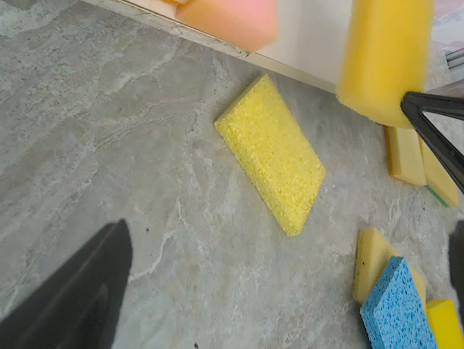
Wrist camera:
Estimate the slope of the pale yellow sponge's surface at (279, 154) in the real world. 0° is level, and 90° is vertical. 0°
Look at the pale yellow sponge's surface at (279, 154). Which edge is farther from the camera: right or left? right
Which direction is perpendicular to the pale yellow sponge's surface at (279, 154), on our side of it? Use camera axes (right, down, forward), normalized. (0.63, -0.14, -0.76)
